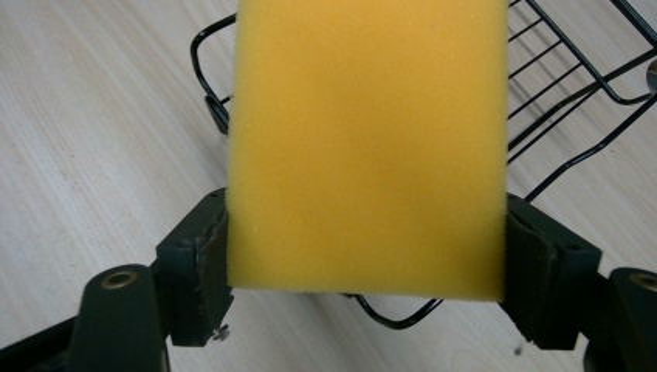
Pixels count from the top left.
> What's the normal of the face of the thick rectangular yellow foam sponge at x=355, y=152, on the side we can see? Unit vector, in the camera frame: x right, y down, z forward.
(-0.03, 0.00, -1.00)
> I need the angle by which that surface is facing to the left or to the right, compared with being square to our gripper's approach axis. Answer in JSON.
{"direction": "left", "degrees": 3}
